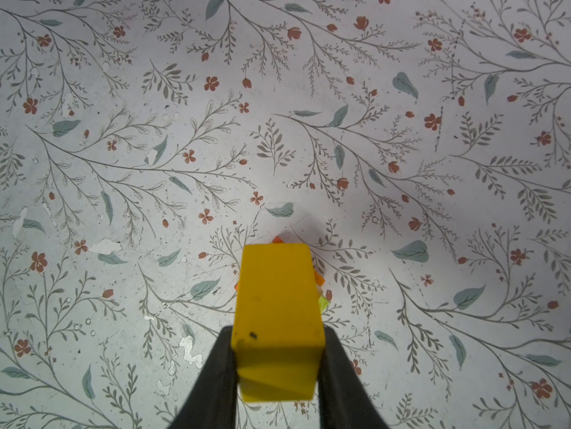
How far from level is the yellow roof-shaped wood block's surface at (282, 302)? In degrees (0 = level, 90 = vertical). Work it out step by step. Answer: Normal (right, down, forward): x=0.00, y=-0.79, z=-0.62
Up: x=-0.02, y=-0.09, z=-1.00
Result: 47°.
